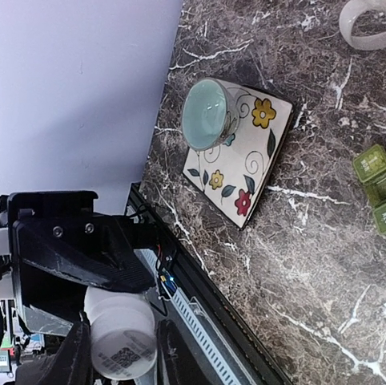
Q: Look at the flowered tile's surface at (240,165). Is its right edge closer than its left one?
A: yes
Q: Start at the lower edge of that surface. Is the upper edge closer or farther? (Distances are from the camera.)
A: farther
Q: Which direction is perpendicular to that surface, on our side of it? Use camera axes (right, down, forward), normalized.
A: x=-0.81, y=-0.07, z=-0.58
